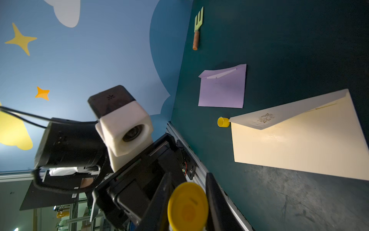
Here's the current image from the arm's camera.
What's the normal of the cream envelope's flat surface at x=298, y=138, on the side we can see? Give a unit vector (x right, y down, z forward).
[-0.89, -0.10, -0.45]

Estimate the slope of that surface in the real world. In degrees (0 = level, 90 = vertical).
0°

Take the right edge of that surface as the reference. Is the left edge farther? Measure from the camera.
Yes

